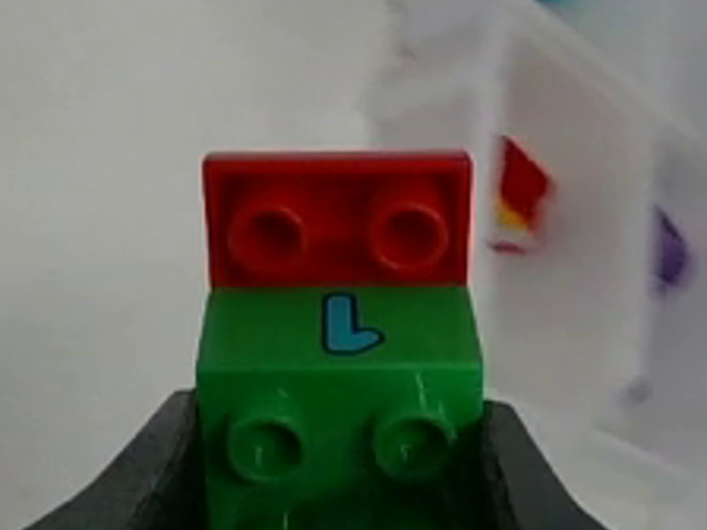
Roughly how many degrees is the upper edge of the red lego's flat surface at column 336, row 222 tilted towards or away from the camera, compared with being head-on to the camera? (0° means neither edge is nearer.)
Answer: towards by 31°
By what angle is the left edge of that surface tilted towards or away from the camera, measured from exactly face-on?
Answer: 0°
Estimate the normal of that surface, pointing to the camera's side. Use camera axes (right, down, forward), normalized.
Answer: [0.00, 0.54, -0.84]
